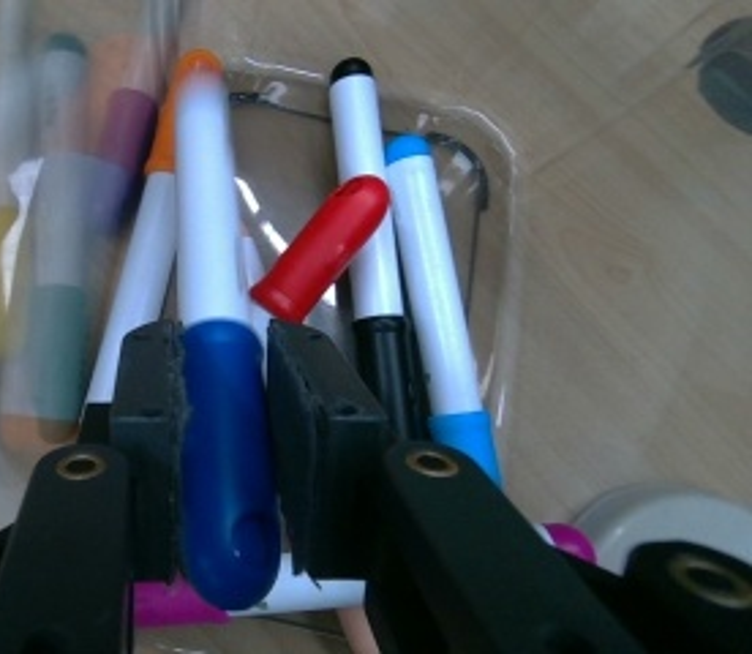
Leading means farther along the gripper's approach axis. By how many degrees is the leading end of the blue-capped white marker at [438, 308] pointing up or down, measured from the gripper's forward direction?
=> 59 deg up.
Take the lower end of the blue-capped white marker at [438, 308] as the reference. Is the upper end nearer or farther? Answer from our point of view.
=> Farther.
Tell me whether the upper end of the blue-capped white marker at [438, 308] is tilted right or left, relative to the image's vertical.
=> Left.
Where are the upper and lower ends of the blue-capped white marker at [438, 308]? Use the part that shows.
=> [404, 135] and [471, 485]
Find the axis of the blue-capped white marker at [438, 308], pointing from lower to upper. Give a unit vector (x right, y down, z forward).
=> x=-0.15, y=-0.97, z=0.18
